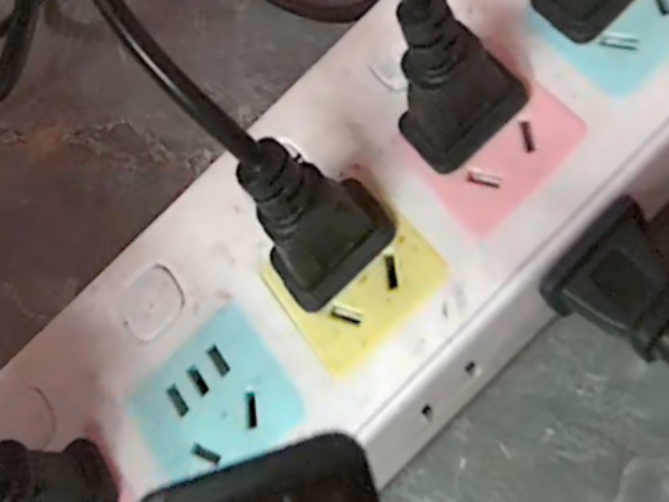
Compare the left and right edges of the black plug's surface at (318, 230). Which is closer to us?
Left
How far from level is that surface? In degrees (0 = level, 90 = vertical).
47°
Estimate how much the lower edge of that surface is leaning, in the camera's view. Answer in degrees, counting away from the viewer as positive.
10
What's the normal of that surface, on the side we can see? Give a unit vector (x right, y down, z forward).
x=0.22, y=0.19, z=-0.96
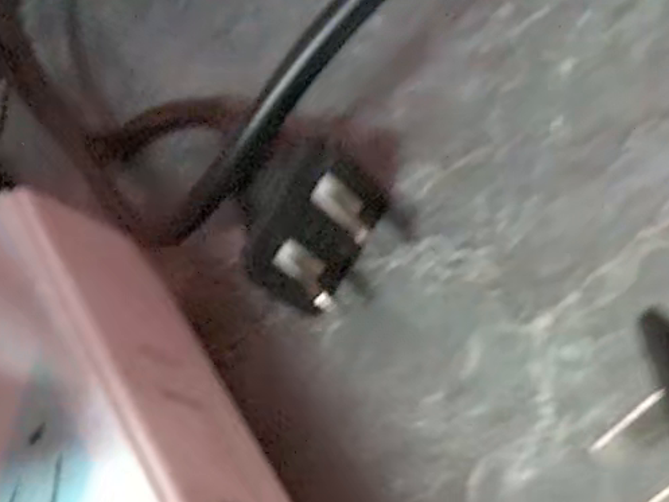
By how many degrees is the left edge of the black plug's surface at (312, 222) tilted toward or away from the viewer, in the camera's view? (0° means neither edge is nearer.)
Toward by 3°
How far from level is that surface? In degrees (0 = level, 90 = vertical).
67°
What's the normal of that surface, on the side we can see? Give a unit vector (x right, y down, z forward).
x=0.07, y=0.22, z=-0.97
